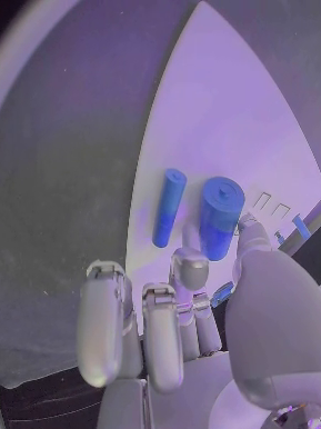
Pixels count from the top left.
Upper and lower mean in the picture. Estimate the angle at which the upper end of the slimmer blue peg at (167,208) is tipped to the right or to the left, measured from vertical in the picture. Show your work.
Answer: Ends: upper (178,170); lower (159,247)
Result: Right by 14 deg.
